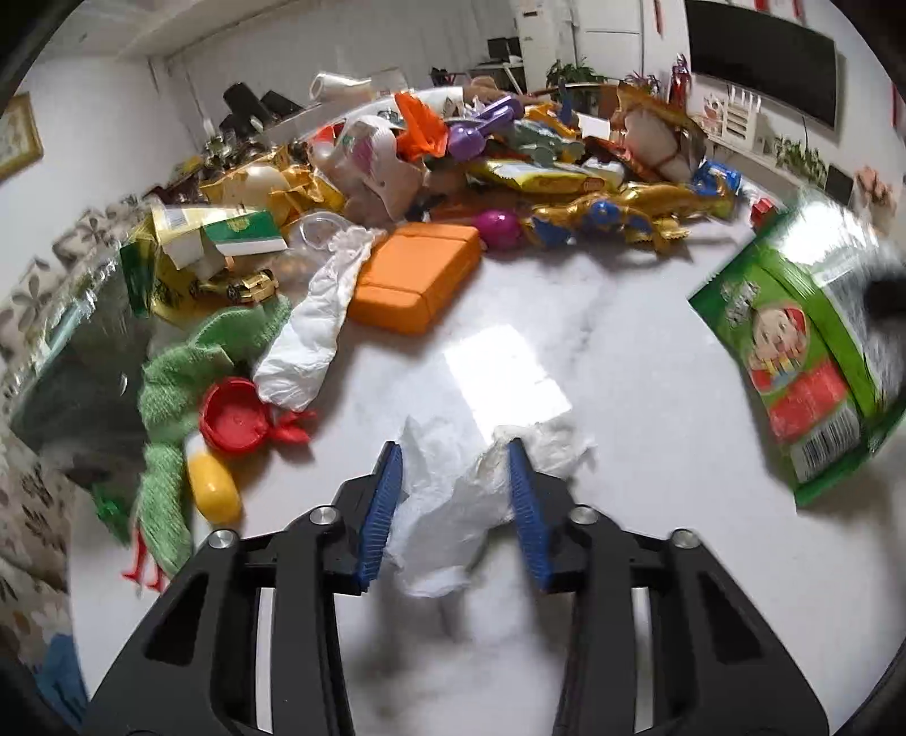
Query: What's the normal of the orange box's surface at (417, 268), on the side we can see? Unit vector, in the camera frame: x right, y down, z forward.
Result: [-0.16, -0.60, -0.78]
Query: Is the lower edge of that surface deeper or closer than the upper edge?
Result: Closer.
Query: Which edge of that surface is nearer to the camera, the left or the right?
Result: Right.
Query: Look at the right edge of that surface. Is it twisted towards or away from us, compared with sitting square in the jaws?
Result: Towards.
